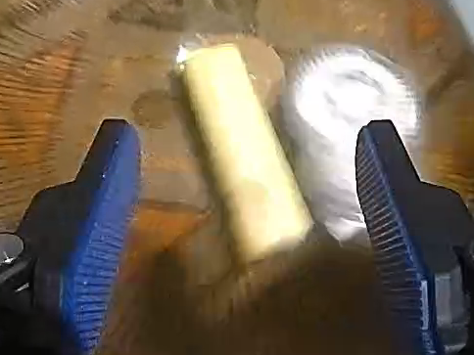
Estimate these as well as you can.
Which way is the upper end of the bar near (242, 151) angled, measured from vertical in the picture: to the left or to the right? To the left
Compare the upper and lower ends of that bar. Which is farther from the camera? The upper end
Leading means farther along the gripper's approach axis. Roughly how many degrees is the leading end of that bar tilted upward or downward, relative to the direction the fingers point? 38° upward
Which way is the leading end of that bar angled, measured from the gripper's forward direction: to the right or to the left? To the left
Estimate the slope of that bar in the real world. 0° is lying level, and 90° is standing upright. 2°
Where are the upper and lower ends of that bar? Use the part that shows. (206, 45) and (280, 257)
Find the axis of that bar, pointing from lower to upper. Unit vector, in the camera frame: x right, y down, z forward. [-0.31, -0.91, 0.29]
